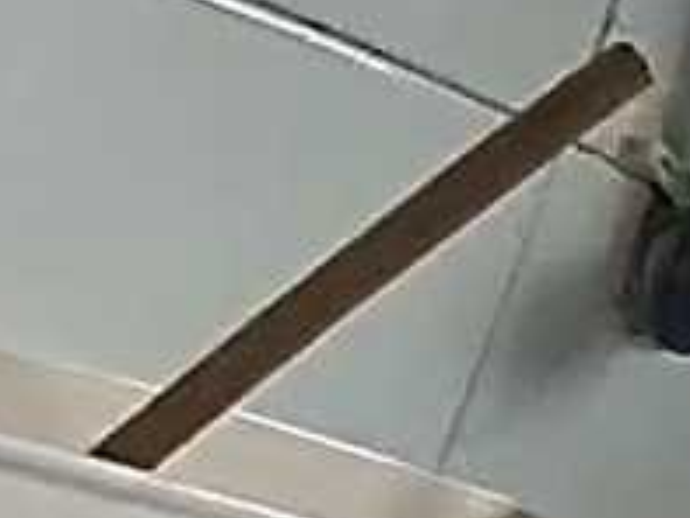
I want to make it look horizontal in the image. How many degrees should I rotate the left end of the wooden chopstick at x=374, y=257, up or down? turn it 37 degrees up
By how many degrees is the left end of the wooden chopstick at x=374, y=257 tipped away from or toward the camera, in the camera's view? 2 degrees toward
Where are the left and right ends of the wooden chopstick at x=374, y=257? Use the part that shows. x=105, y=470 and x=646, y=57
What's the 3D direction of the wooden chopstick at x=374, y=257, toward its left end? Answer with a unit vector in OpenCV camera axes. (-0.77, 0.64, -0.02)
